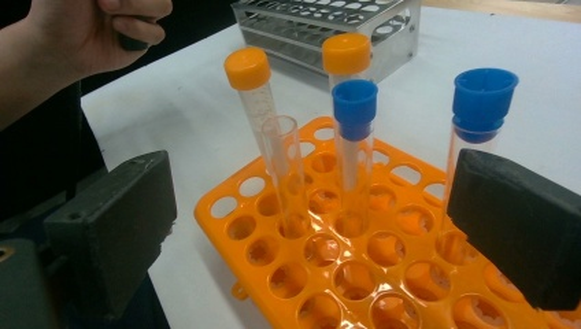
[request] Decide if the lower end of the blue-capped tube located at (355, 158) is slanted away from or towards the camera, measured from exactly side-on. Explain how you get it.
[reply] Ends: lower (355, 237); upper (355, 80)
Axis, upper to lower (right, down, forward): (0.16, 0.67, 0.73)
Result: Away.
